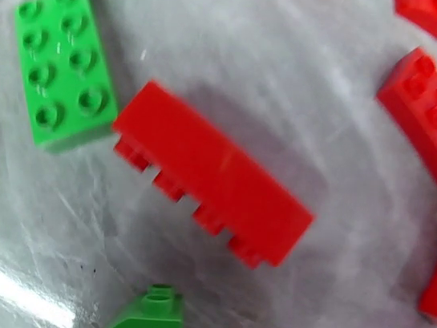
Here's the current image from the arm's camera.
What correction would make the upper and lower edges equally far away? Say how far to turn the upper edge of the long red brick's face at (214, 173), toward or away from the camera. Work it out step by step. Normal (right, down, forward): (0.09, -0.11, -0.99)
Result: turn it 5° toward the camera
